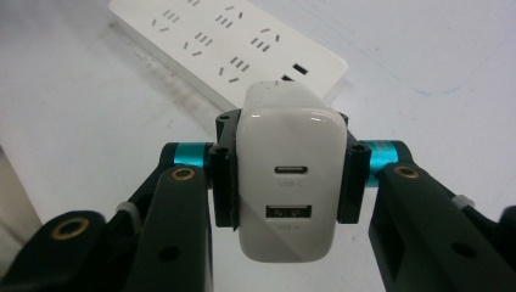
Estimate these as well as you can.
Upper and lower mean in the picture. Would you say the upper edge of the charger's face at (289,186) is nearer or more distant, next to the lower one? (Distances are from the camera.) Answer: nearer
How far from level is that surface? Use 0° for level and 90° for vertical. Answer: 40 degrees
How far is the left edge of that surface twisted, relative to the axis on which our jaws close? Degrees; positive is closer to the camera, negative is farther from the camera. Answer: -3
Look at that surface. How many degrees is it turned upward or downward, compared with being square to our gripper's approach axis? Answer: 1 degree downward
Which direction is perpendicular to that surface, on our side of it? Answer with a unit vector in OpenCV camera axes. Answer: x=-0.04, y=0.32, z=-0.95
